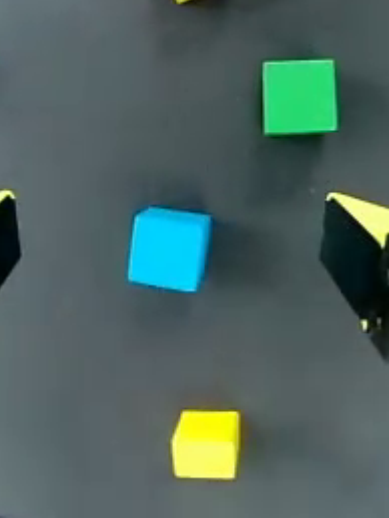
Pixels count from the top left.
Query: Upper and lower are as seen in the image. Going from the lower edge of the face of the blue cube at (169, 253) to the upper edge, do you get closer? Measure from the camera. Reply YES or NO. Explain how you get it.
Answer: Normal (right, down, forward): x=-0.13, y=0.24, z=-0.96
Result: YES
